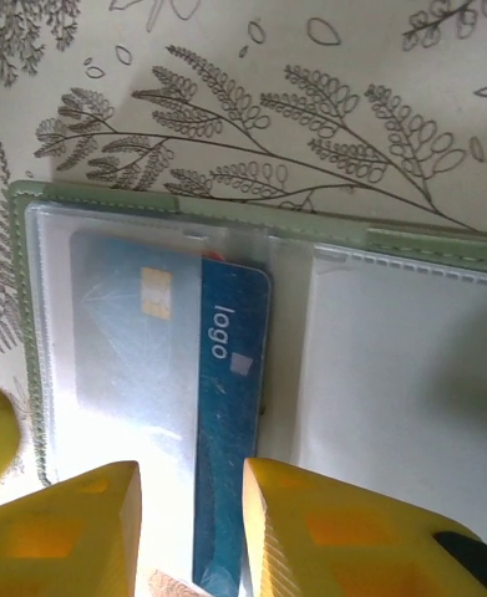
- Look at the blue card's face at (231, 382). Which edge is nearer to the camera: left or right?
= the right edge
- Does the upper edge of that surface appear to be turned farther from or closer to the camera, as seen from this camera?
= closer to the camera
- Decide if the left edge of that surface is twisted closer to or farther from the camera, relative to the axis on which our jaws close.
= farther from the camera
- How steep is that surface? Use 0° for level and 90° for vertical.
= 2 degrees
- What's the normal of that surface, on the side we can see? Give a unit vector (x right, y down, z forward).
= (-0.53, 0.21, -0.82)
